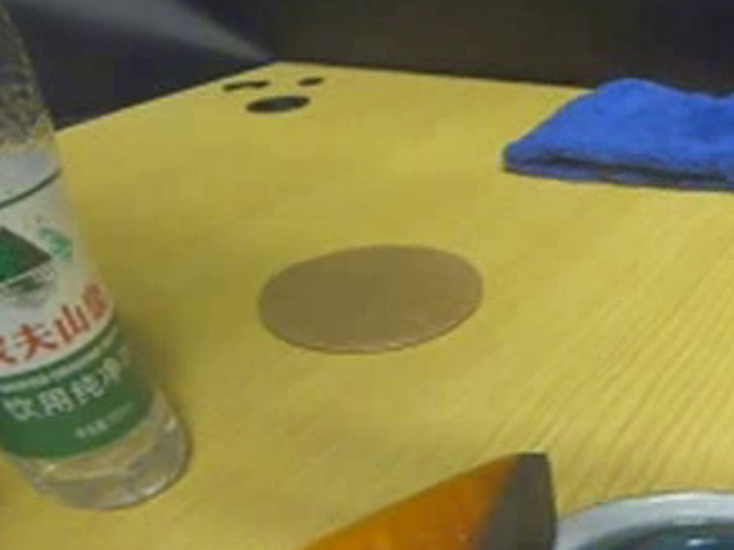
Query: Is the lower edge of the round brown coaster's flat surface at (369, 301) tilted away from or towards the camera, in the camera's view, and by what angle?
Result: 58 deg towards the camera.
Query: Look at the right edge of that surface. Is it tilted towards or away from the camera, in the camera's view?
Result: Towards the camera.
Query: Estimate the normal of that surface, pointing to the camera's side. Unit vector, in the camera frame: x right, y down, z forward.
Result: (-0.17, -0.86, -0.49)
